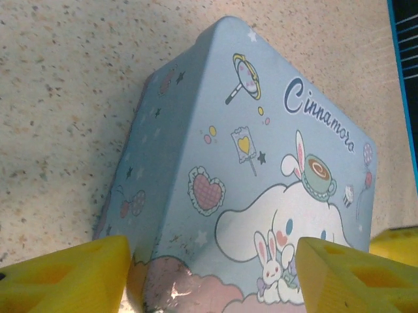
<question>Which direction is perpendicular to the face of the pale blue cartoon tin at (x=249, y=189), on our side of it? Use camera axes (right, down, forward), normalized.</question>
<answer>[0.60, -0.04, -0.80]</answer>
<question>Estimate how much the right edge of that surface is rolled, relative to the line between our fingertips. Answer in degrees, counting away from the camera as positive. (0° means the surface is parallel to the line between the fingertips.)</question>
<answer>38</answer>
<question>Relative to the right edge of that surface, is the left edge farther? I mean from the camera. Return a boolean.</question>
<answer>false</answer>
